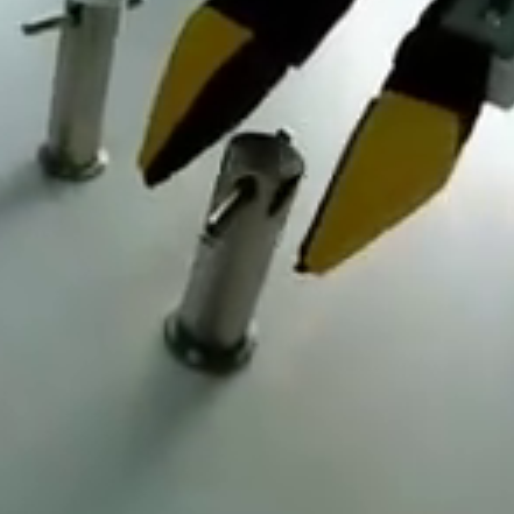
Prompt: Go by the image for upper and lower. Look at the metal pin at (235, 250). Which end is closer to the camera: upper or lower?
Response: Upper

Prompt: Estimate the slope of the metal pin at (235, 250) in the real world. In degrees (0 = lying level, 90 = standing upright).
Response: 90 degrees

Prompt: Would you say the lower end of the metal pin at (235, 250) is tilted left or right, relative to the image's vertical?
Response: Left

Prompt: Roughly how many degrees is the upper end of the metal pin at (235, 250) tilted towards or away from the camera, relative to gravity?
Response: 0 degrees

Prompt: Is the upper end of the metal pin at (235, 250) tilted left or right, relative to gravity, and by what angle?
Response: 0 degrees

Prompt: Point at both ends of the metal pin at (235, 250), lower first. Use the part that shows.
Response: (198, 369) and (274, 131)

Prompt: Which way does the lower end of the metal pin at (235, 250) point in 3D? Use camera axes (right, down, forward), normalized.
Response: x=-0.26, y=0.75, z=0.61

